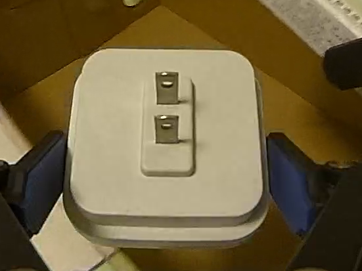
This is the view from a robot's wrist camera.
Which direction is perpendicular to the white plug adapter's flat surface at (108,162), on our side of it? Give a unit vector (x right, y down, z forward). x=0.02, y=-0.42, z=-0.91
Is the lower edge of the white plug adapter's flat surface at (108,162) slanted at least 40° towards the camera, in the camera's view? No.
